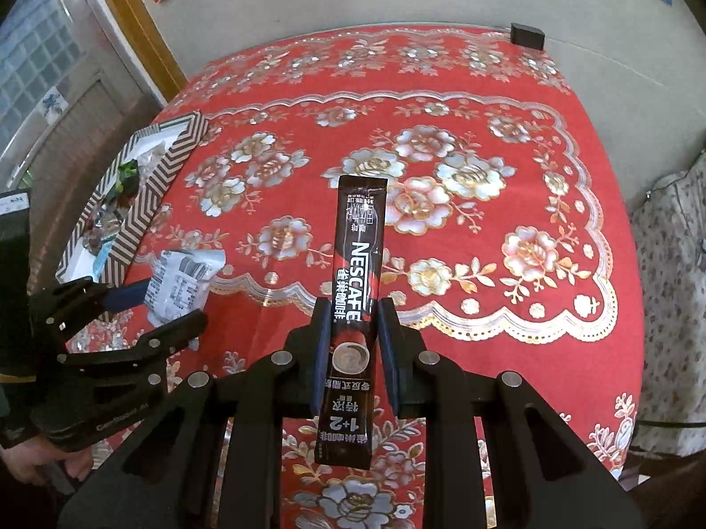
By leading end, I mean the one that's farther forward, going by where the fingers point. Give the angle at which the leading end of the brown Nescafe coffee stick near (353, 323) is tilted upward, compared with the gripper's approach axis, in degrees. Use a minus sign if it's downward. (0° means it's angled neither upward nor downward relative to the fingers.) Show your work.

Ends: upper (361, 176); lower (344, 468)
Axis, lower to upper (right, down, forward): x=0.06, y=-0.96, z=0.28
Fingers: x=0.00, y=-0.33, z=0.94
Result: 54

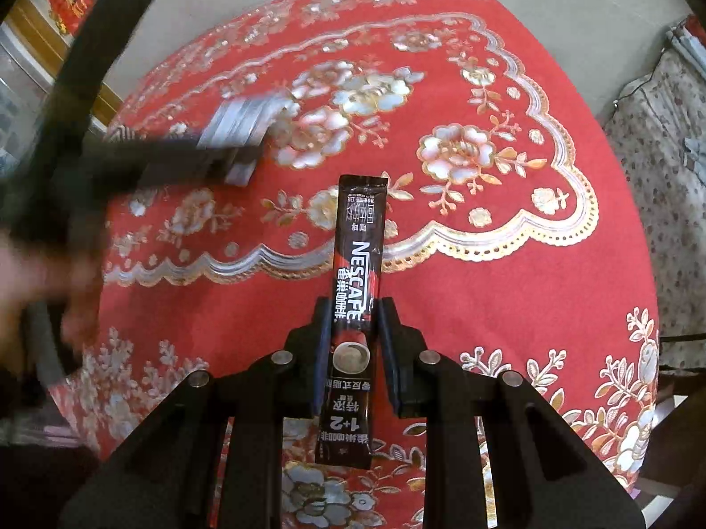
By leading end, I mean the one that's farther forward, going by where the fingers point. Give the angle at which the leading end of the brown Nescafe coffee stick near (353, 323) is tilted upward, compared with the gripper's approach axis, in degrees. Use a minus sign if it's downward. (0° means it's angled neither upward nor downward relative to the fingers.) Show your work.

Ends: upper (363, 175); lower (343, 468)
Axis, lower to upper (right, down, forward): x=0.07, y=-0.92, z=0.38
Fingers: x=0.00, y=-0.34, z=0.94
Result: 48

